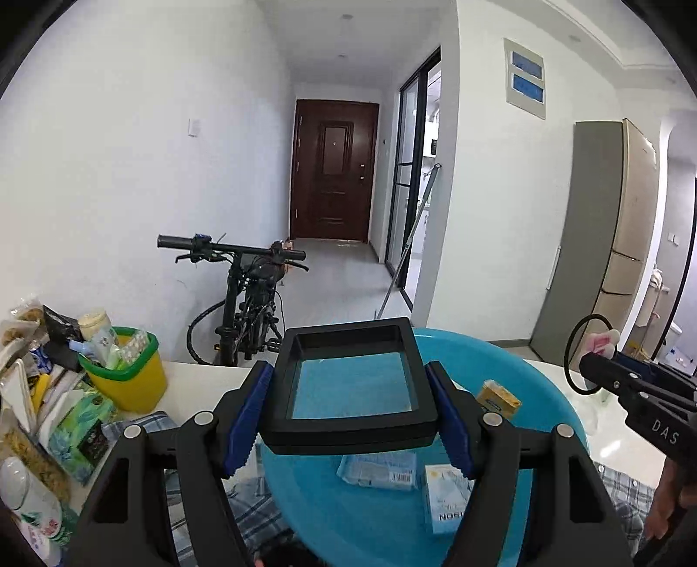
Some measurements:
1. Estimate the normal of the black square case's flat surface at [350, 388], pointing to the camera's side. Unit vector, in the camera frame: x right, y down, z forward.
x=-0.14, y=-0.93, z=-0.34
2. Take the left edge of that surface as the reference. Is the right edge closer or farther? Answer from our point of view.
Closer.
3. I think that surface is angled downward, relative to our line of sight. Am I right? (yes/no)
No.
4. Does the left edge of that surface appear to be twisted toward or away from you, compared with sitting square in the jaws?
Away.
